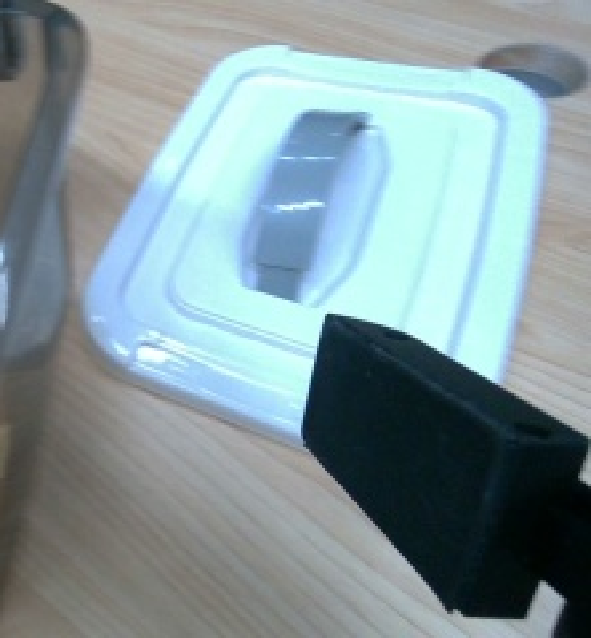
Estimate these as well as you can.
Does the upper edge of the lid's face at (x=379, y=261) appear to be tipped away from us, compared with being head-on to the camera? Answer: yes
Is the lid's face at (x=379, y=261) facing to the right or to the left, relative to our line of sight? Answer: to the right
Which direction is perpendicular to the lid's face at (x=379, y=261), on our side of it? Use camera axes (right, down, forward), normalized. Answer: [0.19, -0.54, -0.82]
